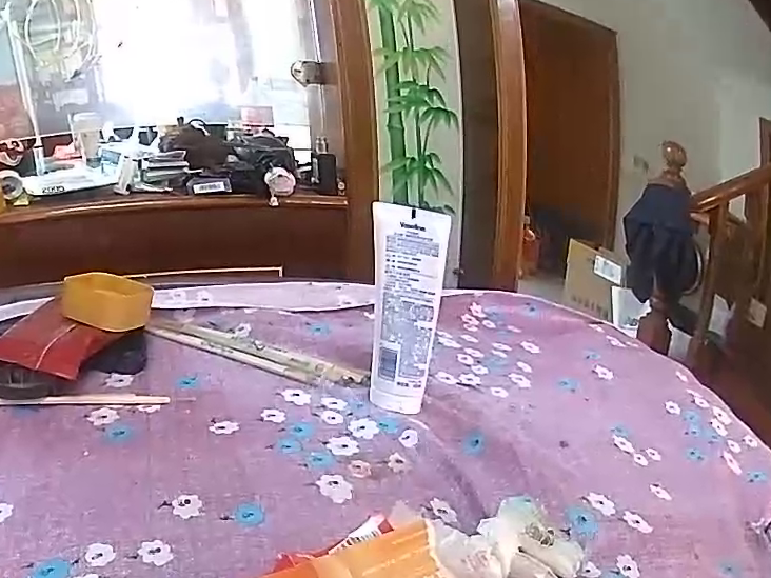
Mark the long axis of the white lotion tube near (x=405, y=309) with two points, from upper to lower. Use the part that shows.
(x=411, y=205) and (x=393, y=412)

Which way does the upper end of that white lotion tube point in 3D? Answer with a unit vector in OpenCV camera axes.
x=0.13, y=-0.98, z=-0.15

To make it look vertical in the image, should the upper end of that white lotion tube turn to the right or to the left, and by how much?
Turn it 5 deg to the left.

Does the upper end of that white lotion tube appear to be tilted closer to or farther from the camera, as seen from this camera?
Closer to the camera.

